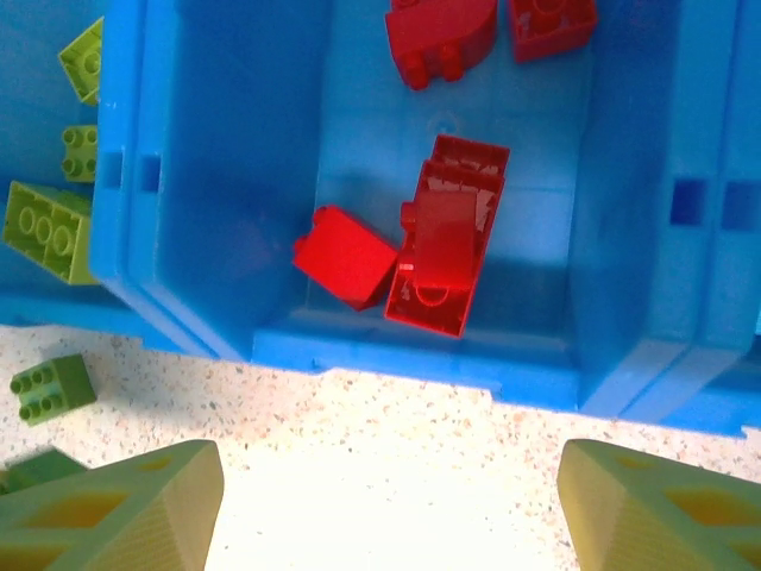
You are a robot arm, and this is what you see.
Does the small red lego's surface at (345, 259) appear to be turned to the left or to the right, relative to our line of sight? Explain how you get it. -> Normal (right, down, forward): x=-0.26, y=-0.02, z=-0.96
Result: To the left
